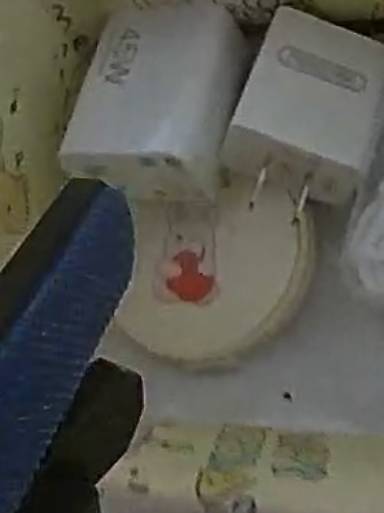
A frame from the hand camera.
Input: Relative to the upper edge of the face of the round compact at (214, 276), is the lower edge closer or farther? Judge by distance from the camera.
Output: closer
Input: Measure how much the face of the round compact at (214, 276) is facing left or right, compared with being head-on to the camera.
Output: left by 25 degrees
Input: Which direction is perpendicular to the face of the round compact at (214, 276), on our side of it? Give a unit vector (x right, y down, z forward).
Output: [-0.44, -0.15, -0.89]
